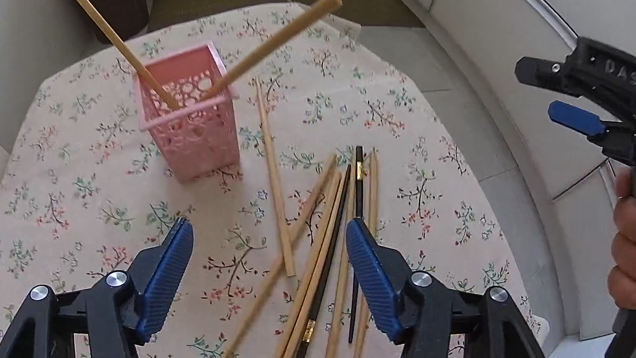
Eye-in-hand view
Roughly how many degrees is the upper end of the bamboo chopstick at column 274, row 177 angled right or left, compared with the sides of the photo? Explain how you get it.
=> Ends: upper column 256, row 77; lower column 291, row 276
Result: 10 deg left
